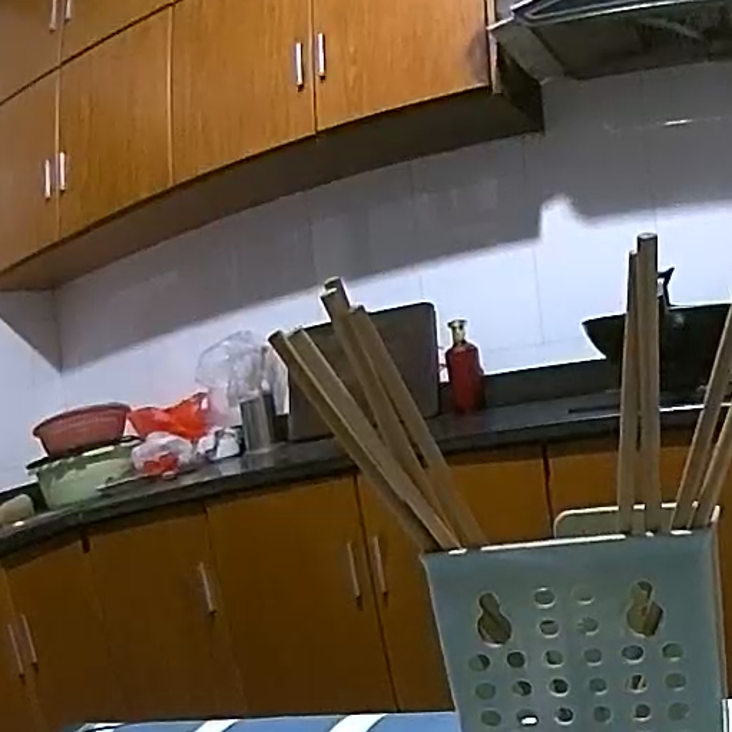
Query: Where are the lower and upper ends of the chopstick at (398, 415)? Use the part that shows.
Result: (473, 549) and (326, 281)
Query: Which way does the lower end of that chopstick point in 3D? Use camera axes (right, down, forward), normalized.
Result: [0.48, 0.85, 0.21]
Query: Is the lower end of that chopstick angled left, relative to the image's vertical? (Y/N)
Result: N
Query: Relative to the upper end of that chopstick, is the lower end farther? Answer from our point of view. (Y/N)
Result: Y
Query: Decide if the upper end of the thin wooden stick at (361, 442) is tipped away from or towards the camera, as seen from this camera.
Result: towards
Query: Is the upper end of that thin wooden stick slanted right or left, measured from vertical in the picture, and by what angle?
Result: left by 36°
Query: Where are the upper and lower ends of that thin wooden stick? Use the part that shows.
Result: (280, 330) and (444, 554)
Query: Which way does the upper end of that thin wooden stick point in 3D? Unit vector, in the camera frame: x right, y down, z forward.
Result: [-0.56, -0.80, -0.22]
